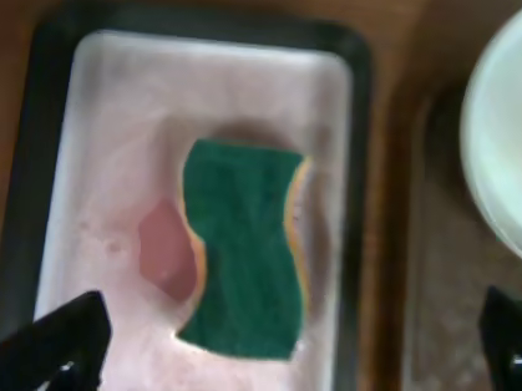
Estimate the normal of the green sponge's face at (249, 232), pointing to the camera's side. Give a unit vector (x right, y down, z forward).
(-0.01, -0.02, -1.00)
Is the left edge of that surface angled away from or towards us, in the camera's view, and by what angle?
2° away from us.
